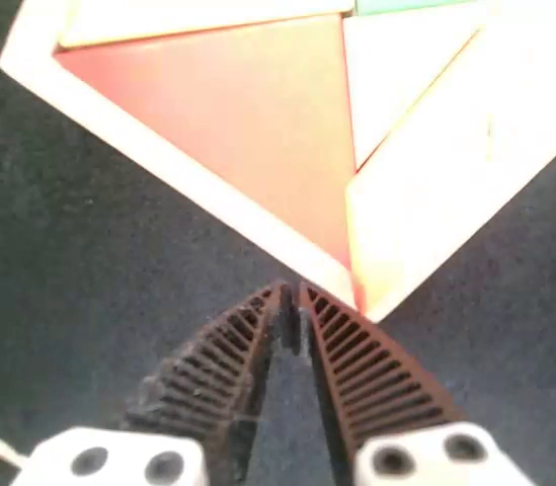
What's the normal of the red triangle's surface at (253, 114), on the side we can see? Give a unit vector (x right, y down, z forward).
[-0.12, 0.46, -0.88]
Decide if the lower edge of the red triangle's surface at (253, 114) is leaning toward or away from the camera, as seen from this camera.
Away from the camera.
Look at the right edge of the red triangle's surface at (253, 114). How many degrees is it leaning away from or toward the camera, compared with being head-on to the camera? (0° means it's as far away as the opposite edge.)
10° toward the camera.
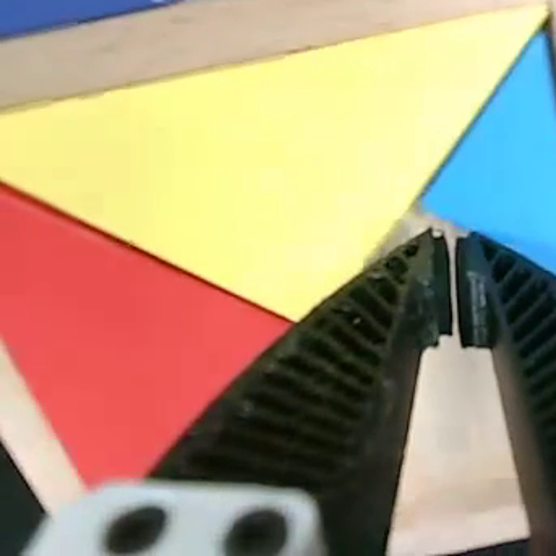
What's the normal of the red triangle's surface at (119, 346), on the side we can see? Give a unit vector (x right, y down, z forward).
[-0.14, 0.54, -0.83]
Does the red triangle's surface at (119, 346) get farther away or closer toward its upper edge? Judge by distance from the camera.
Closer.
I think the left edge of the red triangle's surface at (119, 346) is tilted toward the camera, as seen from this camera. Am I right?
No.
